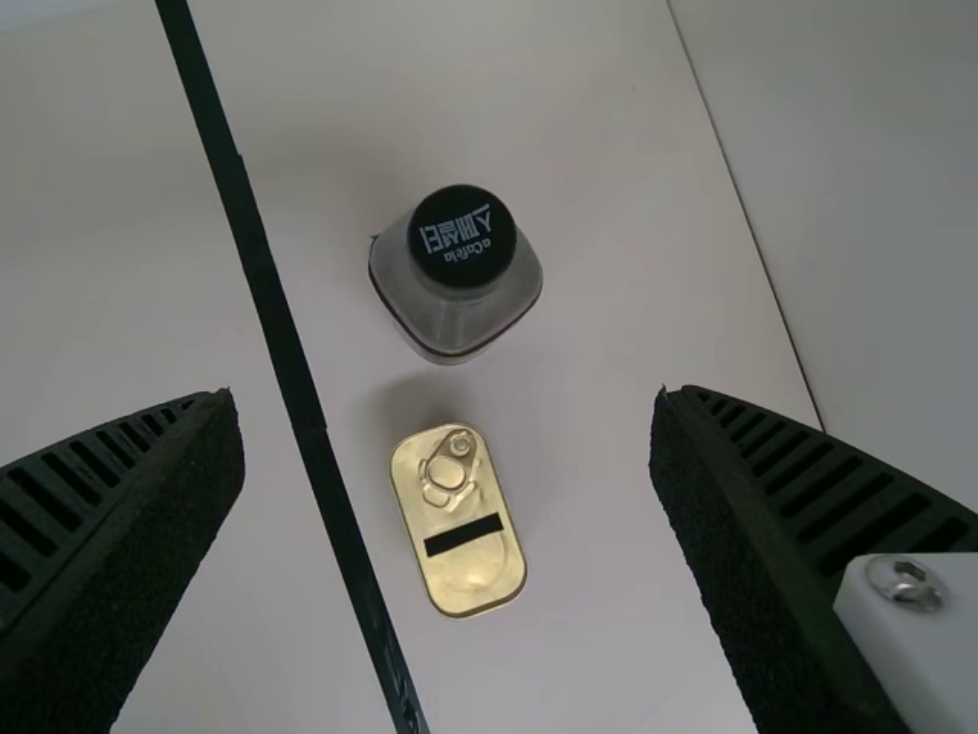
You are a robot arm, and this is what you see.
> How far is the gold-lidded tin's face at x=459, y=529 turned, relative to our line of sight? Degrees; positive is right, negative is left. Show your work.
Normal (right, down, forward): (0.10, -0.09, -0.99)
Result: 3
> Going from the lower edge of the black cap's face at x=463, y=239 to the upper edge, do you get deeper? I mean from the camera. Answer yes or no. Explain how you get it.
Normal (right, down, forward): (0.09, -0.08, -0.99)
Result: yes
